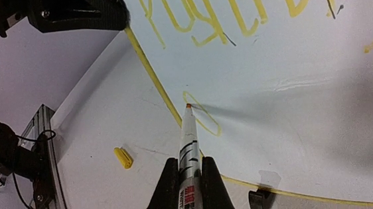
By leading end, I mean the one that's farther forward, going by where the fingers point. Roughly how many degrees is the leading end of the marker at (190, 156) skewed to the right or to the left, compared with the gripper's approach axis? 1 degree left
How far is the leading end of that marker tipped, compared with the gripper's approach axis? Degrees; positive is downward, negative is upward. 13
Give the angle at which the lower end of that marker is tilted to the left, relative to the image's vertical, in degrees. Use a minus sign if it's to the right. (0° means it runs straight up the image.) -1
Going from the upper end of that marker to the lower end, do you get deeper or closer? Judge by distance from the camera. closer
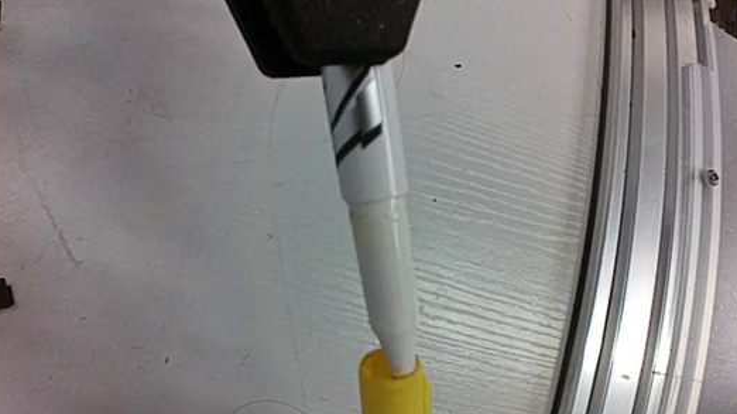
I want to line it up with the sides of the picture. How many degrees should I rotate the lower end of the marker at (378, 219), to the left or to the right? turn it 9 degrees left
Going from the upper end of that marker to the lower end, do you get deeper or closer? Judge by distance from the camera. deeper
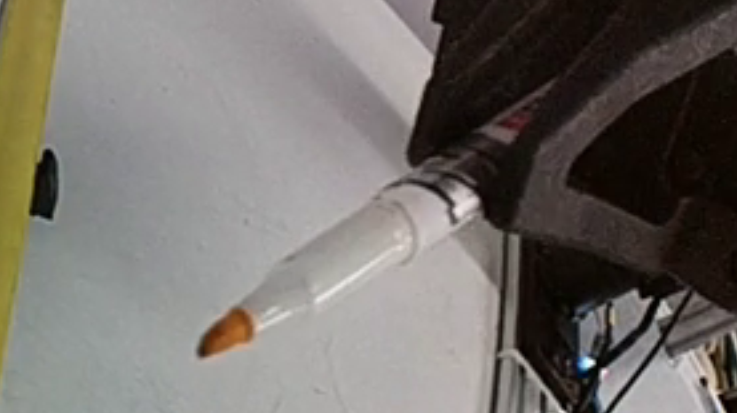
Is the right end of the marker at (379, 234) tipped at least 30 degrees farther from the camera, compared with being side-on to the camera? yes
